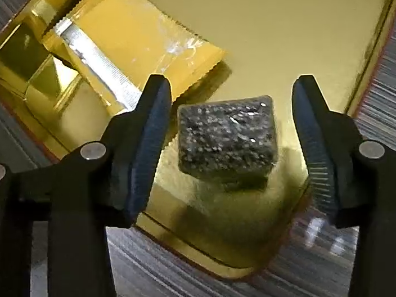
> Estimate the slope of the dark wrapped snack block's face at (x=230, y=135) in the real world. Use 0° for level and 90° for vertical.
5°.
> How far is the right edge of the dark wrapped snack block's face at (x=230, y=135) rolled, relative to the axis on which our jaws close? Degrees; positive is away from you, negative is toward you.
-5
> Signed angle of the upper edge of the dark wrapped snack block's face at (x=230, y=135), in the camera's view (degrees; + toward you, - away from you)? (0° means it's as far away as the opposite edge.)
-7
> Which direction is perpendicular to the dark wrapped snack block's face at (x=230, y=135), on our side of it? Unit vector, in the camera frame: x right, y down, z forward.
x=-0.17, y=-0.09, z=-0.98
